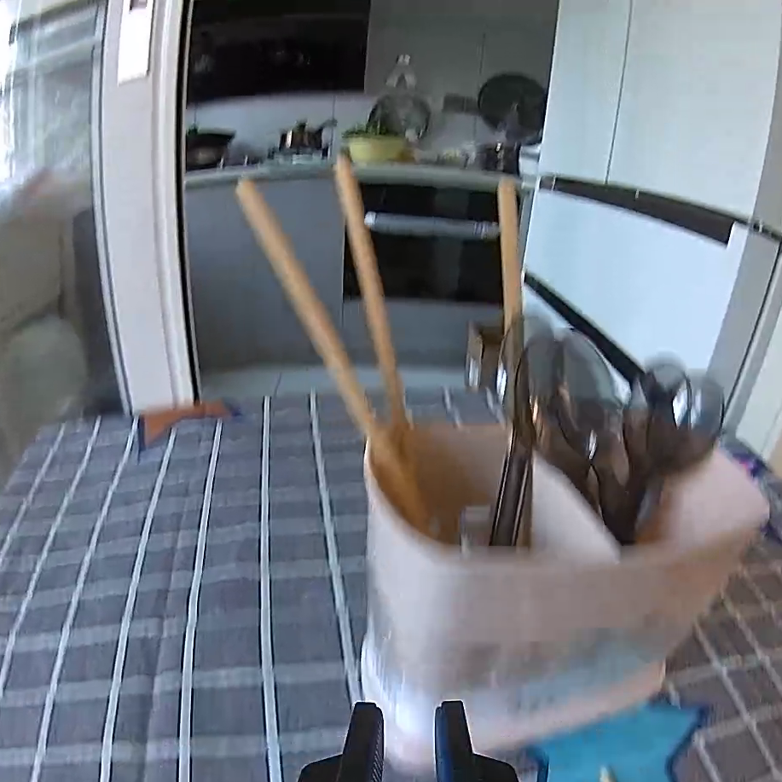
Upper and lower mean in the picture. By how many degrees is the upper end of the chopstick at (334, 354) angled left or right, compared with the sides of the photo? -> 28° left
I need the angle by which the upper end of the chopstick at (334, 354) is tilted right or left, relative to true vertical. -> 29° left
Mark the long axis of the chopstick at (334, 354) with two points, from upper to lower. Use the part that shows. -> (240, 181) and (426, 533)
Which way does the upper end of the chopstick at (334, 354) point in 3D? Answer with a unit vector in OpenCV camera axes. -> (-0.44, -0.89, -0.06)
